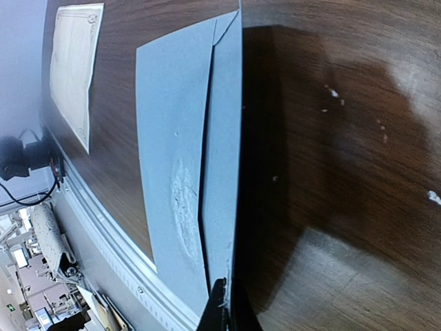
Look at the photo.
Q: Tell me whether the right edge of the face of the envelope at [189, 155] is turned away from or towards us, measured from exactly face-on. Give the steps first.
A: Normal (right, down, forward): (-0.72, 0.20, -0.66)
Result: towards us
